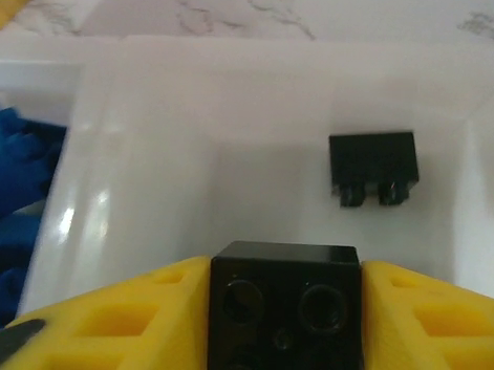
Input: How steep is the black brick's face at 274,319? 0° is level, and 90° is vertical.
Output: 10°.
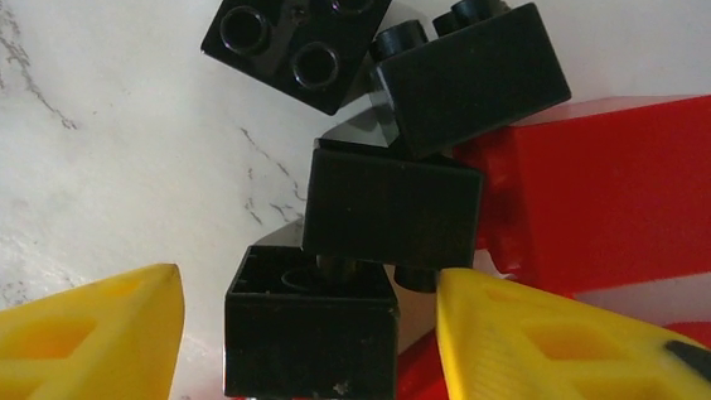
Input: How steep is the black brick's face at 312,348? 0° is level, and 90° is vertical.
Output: 2°.
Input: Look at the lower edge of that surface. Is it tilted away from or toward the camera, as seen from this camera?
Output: Away from the camera.
